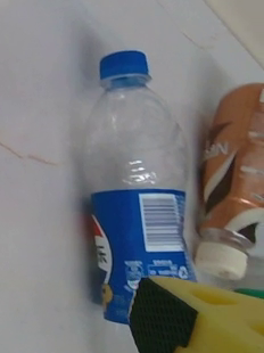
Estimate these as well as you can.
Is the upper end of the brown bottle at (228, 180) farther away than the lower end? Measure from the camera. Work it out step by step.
Ends: upper (233, 84); lower (223, 278)
Axis, lower to upper (right, down, forward): [0.12, -0.94, 0.31]
Result: yes
